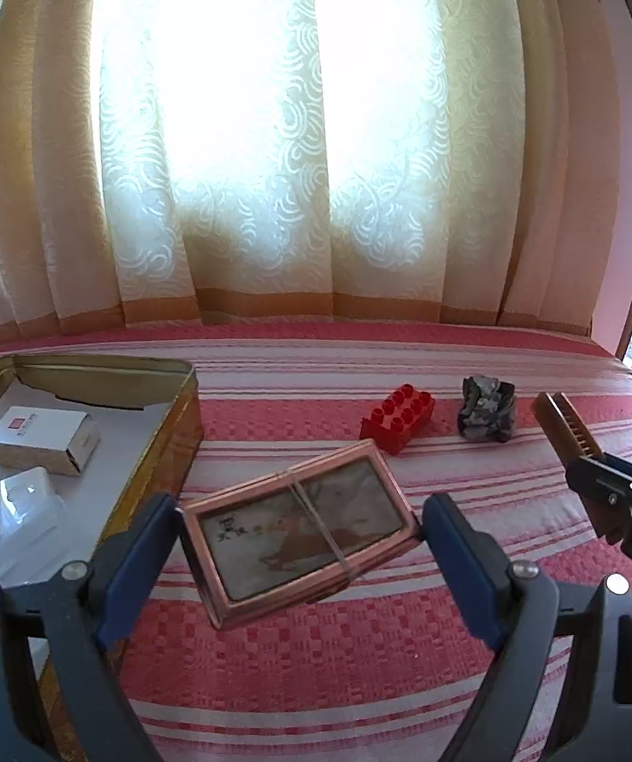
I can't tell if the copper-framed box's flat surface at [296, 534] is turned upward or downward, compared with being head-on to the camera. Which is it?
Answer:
upward
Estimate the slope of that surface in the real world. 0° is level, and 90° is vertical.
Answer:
22°
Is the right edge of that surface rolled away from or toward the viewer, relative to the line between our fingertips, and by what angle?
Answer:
away from the viewer by 7°
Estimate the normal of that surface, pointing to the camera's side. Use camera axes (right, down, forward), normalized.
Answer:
[0.16, -0.61, -0.77]
